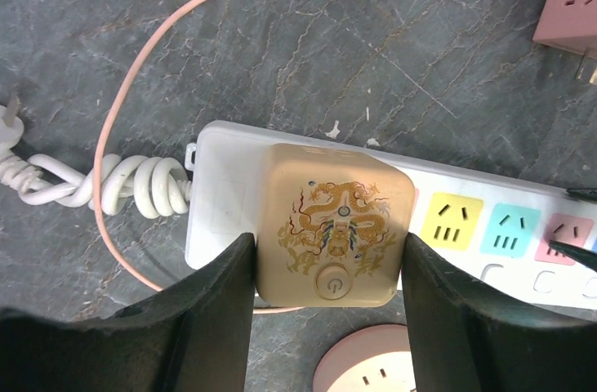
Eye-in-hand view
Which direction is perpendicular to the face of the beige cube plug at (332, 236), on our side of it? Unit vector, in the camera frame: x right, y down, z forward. (0.08, 0.20, -0.98)
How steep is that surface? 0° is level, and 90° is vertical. 7°
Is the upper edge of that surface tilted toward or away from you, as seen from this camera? Toward me
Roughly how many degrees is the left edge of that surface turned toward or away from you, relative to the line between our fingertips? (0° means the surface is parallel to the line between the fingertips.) Toward me by 10°
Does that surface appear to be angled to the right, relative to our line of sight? Yes
